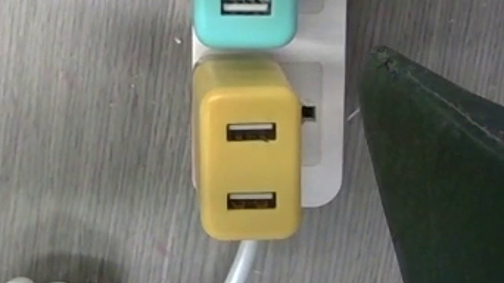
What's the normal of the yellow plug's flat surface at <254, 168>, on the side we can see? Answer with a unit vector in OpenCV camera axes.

[0.11, 0.32, -0.94]

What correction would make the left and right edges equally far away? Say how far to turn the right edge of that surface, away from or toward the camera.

turn it 7° toward the camera

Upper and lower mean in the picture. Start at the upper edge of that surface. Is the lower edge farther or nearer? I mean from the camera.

farther

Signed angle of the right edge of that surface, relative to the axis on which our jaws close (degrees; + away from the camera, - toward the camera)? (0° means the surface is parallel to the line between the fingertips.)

0

